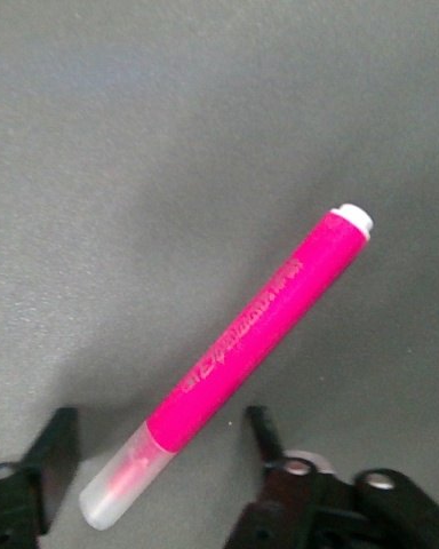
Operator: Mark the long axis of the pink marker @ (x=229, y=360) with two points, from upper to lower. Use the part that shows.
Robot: (x=363, y=211) and (x=85, y=519)
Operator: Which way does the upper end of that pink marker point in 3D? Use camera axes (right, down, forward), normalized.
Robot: (0.66, -0.75, -0.03)
